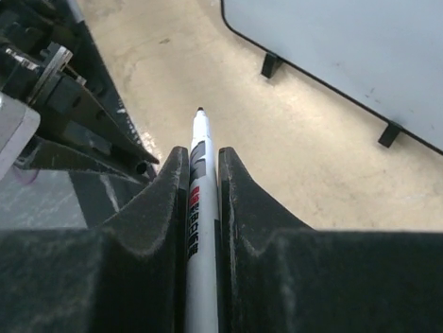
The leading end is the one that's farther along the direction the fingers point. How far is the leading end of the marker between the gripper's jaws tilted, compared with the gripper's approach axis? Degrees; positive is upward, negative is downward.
-26
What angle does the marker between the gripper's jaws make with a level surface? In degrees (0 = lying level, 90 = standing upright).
48 degrees.
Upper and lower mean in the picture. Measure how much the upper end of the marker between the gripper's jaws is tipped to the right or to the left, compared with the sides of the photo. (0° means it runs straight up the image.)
To the left by 1 degree.
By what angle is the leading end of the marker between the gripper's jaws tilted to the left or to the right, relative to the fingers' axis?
To the left by 1 degree.
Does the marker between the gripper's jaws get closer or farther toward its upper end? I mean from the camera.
Farther.
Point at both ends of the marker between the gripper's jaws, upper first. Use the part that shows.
(201, 108) and (204, 332)
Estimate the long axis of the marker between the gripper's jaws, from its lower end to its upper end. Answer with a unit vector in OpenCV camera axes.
(-0.05, -0.47, 0.88)
